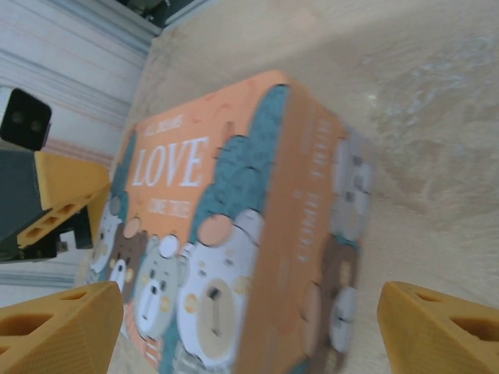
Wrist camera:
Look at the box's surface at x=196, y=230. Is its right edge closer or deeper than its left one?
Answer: closer
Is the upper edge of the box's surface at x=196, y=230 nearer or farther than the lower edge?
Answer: farther
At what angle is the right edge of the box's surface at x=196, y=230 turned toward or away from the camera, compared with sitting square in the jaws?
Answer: 47° toward
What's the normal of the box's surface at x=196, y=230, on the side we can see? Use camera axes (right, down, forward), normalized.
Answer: x=-0.74, y=-0.25, z=-0.63
